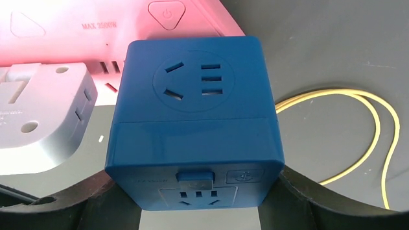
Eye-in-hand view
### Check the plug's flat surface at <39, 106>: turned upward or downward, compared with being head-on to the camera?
up

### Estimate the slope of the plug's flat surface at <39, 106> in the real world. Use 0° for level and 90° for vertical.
81 degrees

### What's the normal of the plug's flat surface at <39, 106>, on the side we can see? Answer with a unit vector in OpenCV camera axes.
x=-0.03, y=-0.68, z=-0.73

